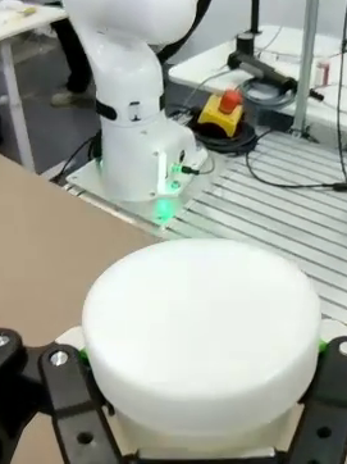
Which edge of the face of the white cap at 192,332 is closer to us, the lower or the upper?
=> Lower
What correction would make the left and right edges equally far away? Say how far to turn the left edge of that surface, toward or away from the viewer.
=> Turn it 7° toward the viewer
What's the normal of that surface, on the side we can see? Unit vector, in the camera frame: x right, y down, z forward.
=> x=-0.12, y=-0.79, z=-0.60
